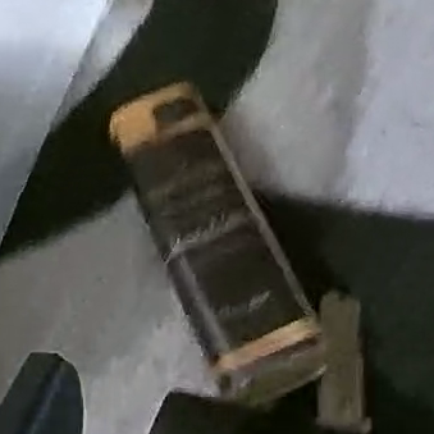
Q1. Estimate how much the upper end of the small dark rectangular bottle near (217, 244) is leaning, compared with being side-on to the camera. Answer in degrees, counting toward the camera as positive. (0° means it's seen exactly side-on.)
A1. -35

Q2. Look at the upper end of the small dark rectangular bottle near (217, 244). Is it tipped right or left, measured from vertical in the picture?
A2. Left.

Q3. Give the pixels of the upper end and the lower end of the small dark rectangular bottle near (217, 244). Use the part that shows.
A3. (152, 93) and (285, 394)

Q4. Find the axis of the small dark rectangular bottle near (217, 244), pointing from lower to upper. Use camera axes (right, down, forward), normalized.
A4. (-0.34, -0.75, 0.58)

